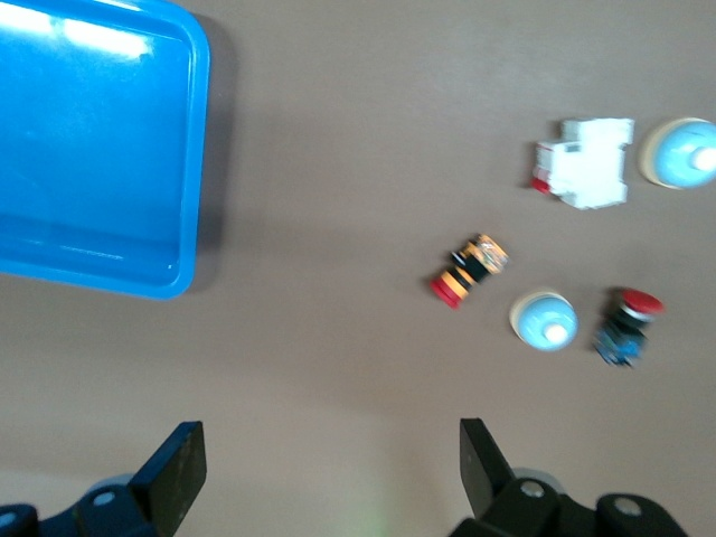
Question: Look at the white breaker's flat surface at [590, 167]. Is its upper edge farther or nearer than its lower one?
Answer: nearer

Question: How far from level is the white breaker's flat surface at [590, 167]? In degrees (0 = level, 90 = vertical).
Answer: 0 deg

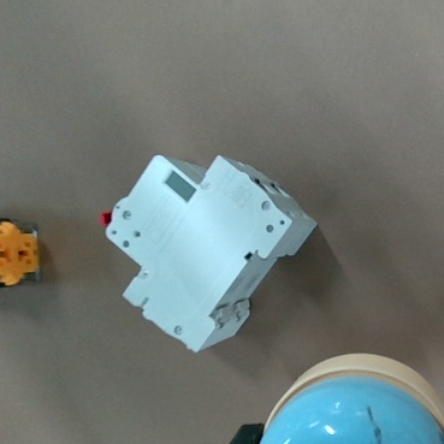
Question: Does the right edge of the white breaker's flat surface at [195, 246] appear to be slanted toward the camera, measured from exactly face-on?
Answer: yes

